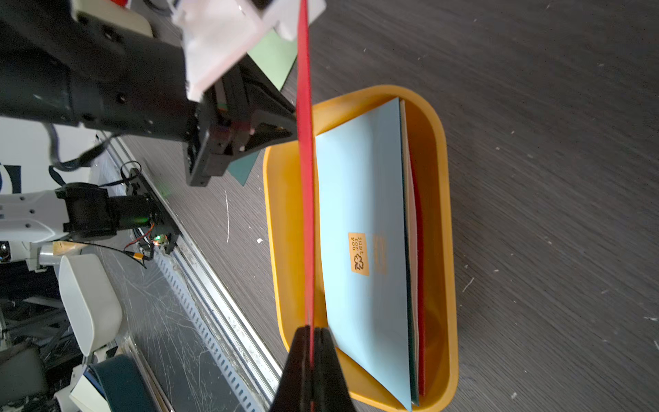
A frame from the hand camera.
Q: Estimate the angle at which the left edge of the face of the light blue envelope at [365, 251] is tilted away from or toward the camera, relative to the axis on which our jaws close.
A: 57° away from the camera
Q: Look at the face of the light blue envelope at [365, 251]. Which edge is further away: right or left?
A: the left edge
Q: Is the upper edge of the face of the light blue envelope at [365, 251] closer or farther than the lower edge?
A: closer
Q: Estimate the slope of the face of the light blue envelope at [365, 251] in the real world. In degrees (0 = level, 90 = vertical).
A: 26°
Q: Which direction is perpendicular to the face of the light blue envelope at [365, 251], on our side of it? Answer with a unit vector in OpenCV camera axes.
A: (-0.82, 0.09, -0.56)
